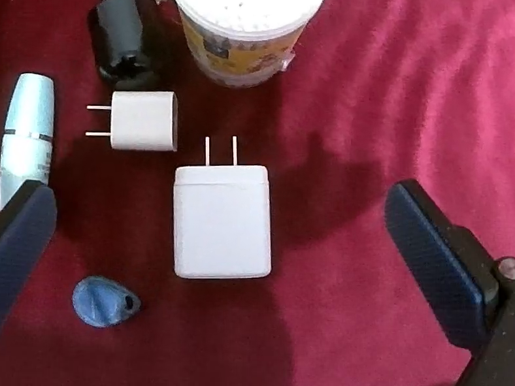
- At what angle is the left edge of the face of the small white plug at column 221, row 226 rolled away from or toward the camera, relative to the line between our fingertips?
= 2 degrees toward.
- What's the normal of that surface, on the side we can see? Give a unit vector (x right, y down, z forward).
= [0.11, -0.08, -0.99]
